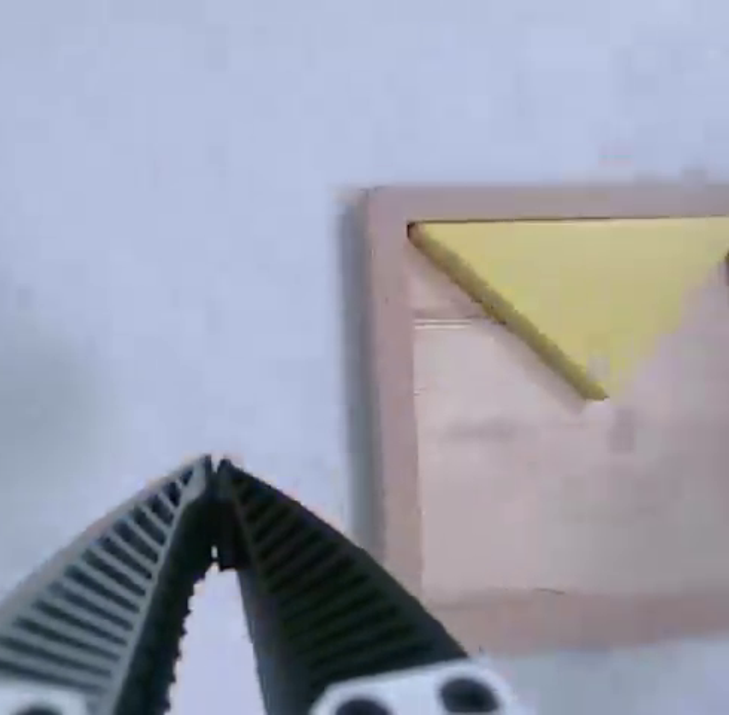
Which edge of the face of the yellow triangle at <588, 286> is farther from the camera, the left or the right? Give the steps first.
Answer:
Normal (right, down, forward): [0.29, -0.06, -0.96]
Result: the right edge
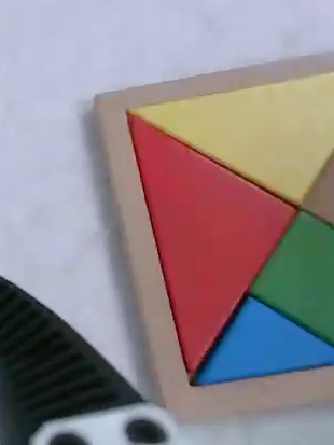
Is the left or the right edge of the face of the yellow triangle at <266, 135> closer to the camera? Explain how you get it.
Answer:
Normal (right, down, forward): [0.28, -0.20, -0.94]
Result: the left edge
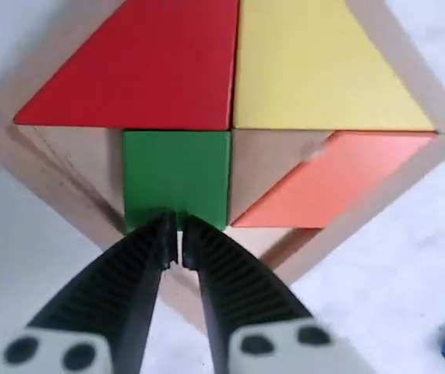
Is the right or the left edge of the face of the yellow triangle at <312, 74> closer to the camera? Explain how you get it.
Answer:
Normal (right, down, forward): [0.11, 0.25, -0.96]
Result: the left edge
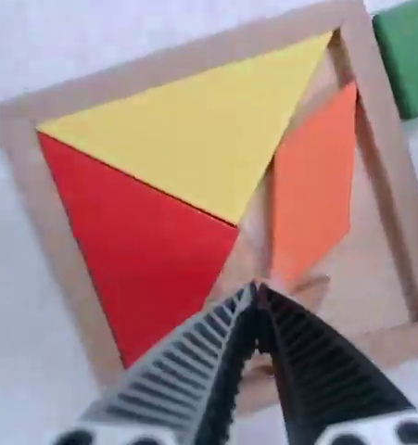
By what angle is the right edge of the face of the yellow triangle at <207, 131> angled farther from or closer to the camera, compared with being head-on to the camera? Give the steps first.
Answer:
Normal (right, down, forward): [-0.08, 0.14, -0.99]
Result: 5° closer to the camera
